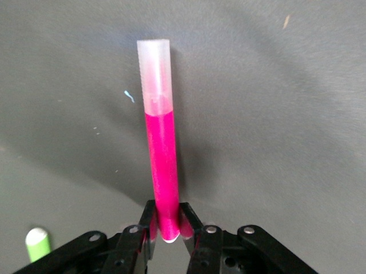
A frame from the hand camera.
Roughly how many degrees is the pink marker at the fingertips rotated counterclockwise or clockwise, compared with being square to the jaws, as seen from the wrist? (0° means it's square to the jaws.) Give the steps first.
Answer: Ends: lower column 169, row 242; upper column 153, row 40
Axis, upper to lower (right, down, forward): (0.04, 0.92, 0.38)
Fingers: (0.01, -0.08, 1.00)
Result: counterclockwise by 1 degree
